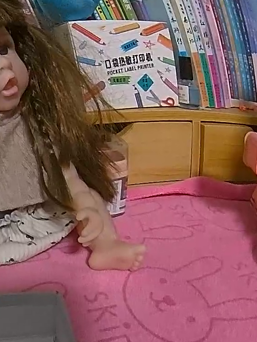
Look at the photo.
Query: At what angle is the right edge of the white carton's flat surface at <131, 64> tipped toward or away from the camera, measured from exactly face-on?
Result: 28 deg away
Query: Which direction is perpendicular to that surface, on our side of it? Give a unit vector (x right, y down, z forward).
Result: [0.44, 0.26, -0.86]
